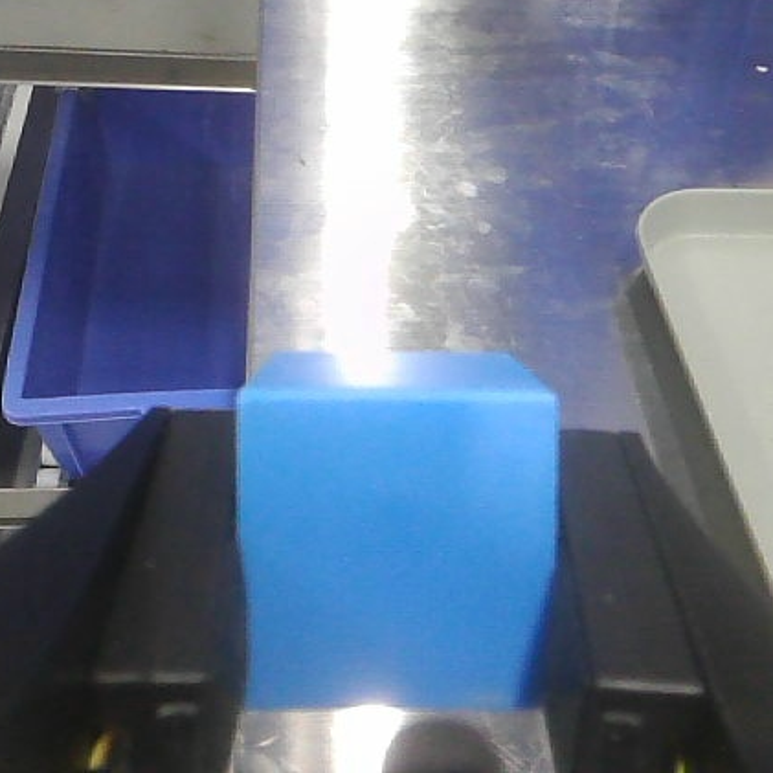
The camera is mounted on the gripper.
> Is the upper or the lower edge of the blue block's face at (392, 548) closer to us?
upper
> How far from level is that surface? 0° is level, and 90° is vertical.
55°
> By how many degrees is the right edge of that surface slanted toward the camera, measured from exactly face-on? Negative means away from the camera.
-3
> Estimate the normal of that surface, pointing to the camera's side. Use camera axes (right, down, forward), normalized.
[0.04, 0.27, -0.96]
